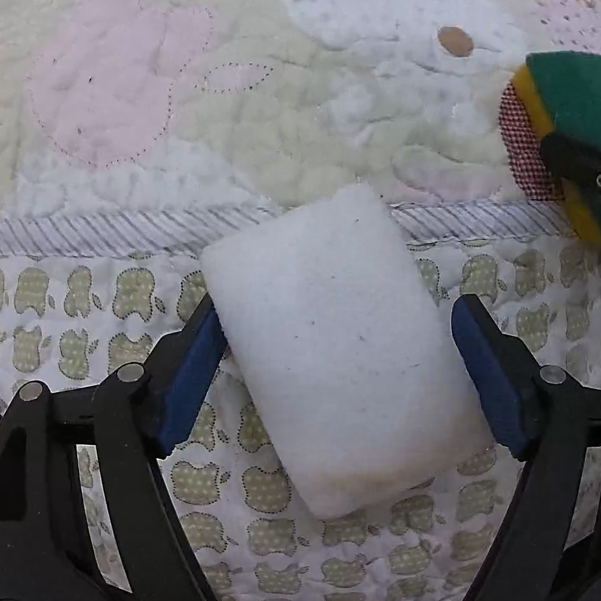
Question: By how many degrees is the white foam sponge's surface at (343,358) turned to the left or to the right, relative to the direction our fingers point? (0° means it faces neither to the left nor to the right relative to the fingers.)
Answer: Right by 1 deg.

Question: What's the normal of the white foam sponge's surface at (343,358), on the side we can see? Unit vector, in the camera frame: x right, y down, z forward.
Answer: x=-0.08, y=-0.13, z=-0.99

